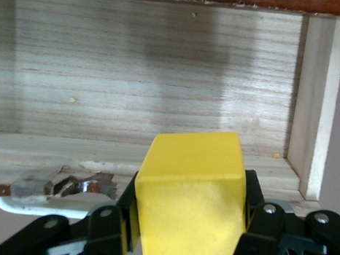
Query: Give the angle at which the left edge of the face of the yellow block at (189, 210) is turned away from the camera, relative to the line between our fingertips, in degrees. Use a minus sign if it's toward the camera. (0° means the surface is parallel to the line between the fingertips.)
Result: -1
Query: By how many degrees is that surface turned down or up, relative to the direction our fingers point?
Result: Down by 2°
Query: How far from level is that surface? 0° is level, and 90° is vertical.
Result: 1°
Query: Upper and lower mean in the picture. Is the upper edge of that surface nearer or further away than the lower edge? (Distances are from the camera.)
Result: Nearer
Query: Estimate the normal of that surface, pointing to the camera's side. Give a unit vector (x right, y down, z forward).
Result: (-0.12, 0.30, -0.95)
